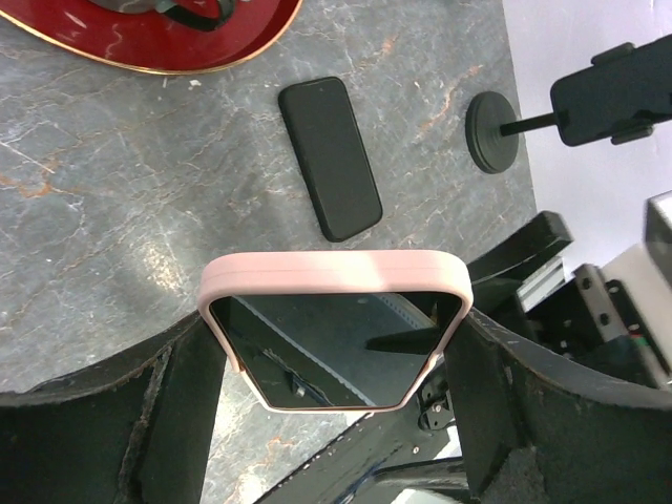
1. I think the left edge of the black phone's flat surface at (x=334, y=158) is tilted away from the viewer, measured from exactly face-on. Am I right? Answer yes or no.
No
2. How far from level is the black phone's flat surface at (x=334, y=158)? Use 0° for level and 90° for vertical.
1 degree
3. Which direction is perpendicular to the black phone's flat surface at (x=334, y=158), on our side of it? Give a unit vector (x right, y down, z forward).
x=0.60, y=0.02, z=-0.80
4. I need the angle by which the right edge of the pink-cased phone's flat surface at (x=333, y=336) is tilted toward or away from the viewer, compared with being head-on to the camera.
0 degrees
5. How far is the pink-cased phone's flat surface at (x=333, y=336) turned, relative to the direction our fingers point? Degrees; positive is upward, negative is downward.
-5
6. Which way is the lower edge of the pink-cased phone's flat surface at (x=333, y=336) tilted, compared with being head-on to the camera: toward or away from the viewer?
Away
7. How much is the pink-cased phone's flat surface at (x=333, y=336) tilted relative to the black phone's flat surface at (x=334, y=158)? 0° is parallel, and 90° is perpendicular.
62 degrees
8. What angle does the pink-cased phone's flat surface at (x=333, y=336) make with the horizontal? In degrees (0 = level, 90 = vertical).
62 degrees
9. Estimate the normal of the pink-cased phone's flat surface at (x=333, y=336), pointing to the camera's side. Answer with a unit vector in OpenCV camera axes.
x=0.00, y=0.82, z=-0.57
